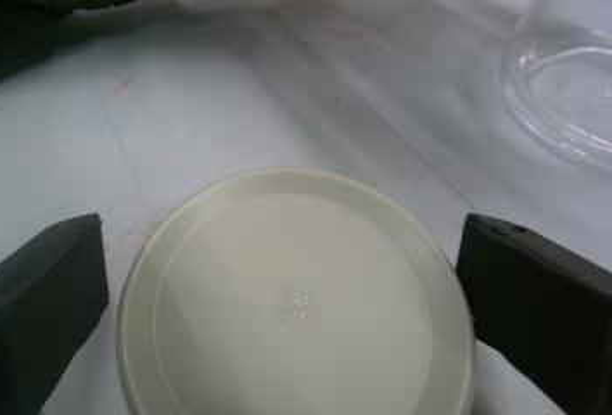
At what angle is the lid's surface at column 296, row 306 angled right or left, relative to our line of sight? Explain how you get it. Normal (right, down, forward): (0.10, -0.50, -0.86)
Result: right by 5 degrees
